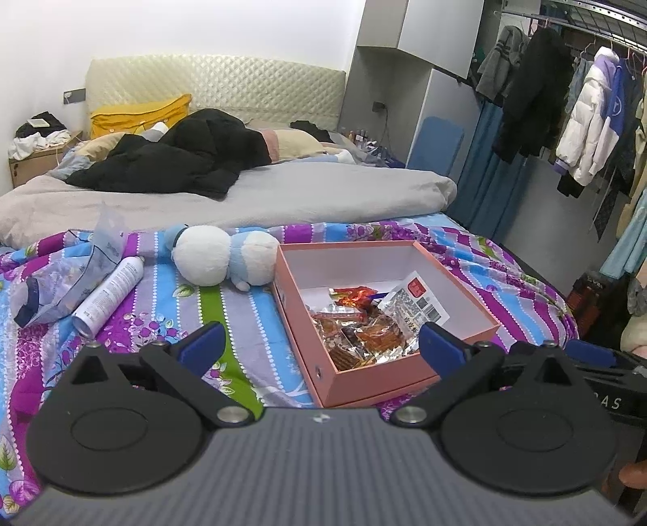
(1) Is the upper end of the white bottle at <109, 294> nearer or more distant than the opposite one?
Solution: more distant
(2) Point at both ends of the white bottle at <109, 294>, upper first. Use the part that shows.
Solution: <143, 258> and <78, 332>
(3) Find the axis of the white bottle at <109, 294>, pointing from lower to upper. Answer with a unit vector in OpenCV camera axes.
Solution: x=0.08, y=-0.53, z=0.85
